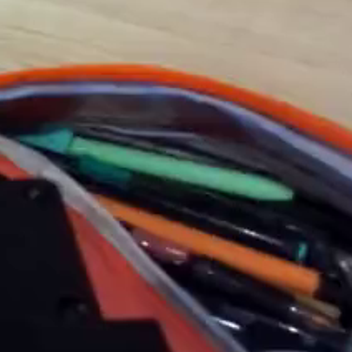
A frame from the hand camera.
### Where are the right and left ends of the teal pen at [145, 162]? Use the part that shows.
[292, 197] and [20, 132]

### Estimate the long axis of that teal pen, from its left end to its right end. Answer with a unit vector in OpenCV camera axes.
x=0.97, y=0.23, z=0.07

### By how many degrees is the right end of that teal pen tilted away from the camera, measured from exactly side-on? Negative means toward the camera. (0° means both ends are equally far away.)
1

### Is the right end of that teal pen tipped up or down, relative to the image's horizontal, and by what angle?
Down by 13°.

